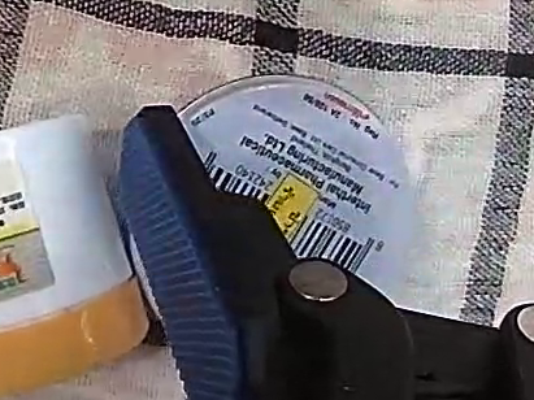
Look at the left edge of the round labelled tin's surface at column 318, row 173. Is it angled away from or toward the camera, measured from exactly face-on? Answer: toward the camera
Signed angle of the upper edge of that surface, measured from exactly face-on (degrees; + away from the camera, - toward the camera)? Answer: -7
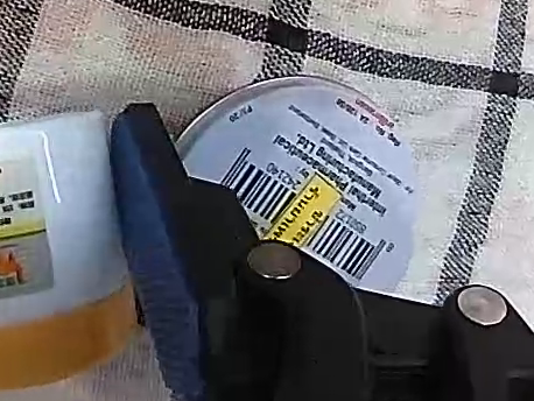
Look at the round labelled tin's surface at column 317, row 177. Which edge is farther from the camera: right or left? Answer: the right edge
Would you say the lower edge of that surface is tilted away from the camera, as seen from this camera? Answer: yes
